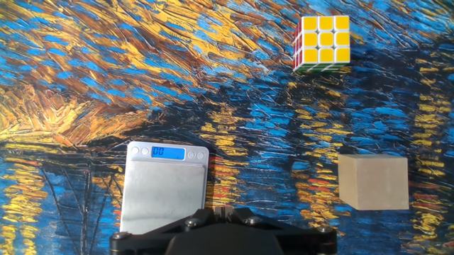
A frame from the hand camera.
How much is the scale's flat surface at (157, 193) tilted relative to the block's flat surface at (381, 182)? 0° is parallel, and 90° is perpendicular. 4 degrees
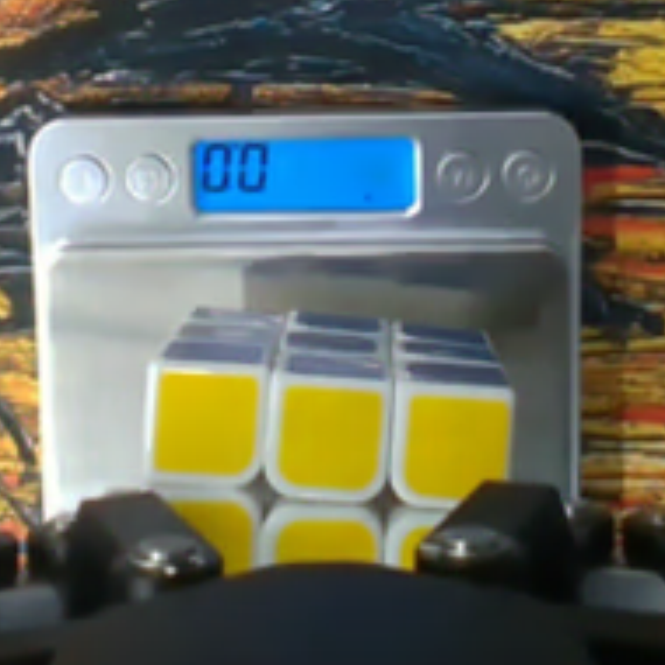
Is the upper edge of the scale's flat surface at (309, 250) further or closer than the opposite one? closer
